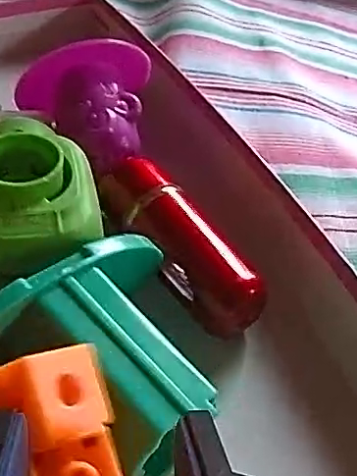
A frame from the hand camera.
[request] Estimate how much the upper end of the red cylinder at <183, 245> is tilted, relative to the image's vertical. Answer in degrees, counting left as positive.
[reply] 39
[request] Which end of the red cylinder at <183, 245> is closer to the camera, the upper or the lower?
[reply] lower
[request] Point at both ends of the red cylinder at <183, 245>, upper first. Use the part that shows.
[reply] <117, 164> and <248, 327>
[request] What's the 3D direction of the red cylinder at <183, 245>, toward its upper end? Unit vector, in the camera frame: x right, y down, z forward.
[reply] x=-0.57, y=-0.70, z=0.43
